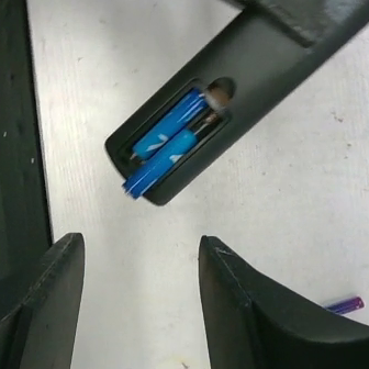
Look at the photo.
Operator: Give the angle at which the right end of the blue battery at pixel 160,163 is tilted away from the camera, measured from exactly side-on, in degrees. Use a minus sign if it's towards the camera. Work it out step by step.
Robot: Ends: right 193,132; left 128,193
Axis, left to right (right, down, forward): x=0.74, y=-0.67, z=-0.10
Result: -6
